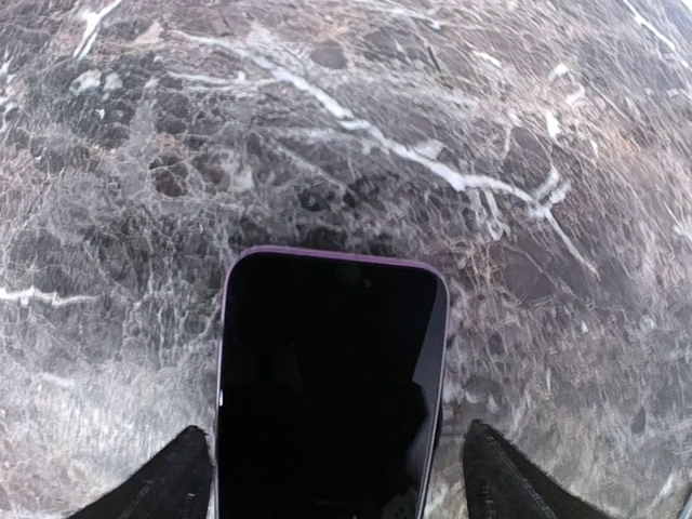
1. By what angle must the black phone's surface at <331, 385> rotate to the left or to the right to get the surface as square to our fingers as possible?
turn it 10 degrees left
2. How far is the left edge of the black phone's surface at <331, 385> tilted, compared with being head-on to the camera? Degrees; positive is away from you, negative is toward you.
-7
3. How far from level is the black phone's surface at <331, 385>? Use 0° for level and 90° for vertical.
3 degrees
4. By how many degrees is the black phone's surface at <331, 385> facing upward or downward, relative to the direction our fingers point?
30 degrees up
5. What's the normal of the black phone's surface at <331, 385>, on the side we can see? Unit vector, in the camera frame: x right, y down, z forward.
x=0.16, y=-0.08, z=-0.98
